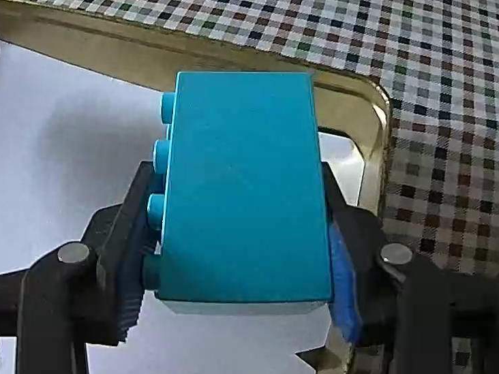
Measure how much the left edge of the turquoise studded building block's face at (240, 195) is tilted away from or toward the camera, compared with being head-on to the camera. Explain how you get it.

Normal (right, down, forward): [0.03, -0.39, -0.92]
Result: 1 degree toward.

